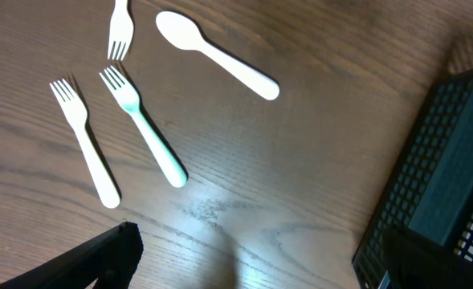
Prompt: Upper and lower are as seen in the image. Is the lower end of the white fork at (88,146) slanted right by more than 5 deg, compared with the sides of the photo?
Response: yes

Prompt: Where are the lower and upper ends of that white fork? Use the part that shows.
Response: (113,207) and (60,80)

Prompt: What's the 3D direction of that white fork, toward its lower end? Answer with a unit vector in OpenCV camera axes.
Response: [0.32, 0.94, 0.10]

